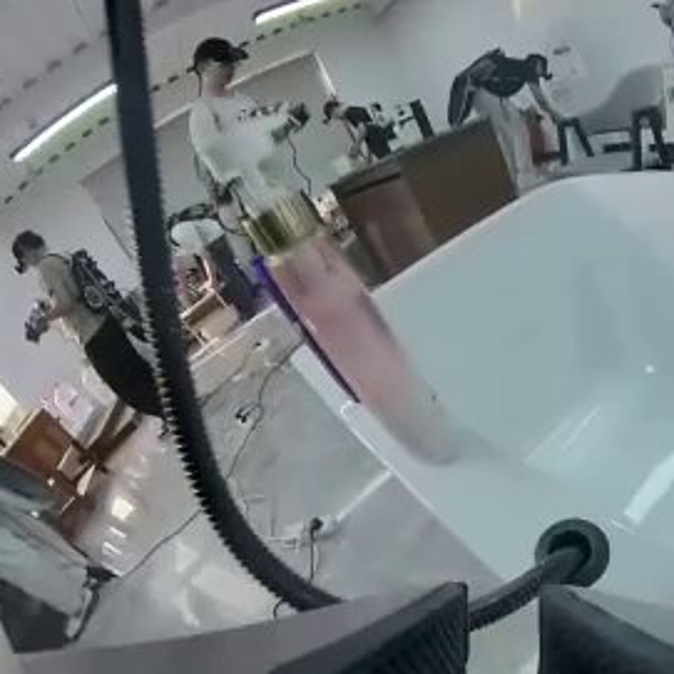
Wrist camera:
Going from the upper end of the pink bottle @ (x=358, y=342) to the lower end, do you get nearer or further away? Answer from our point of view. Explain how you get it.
Ends: lower (x=447, y=464); upper (x=266, y=207)
Axis, upper to lower (right, down, forward): [0.56, 0.77, 0.30]
Result: Further away.
